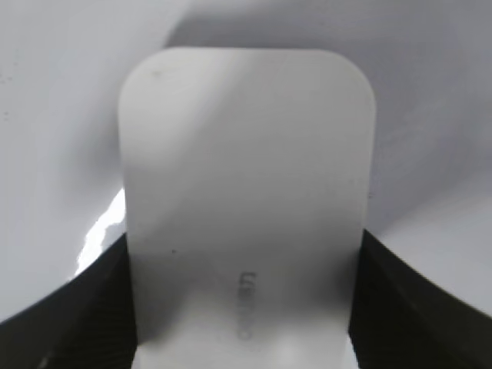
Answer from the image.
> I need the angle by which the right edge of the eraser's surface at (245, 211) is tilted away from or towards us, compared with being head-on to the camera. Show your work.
Normal (right, down, forward): x=0.01, y=0.29, z=-0.96
Result: away from us by 1°
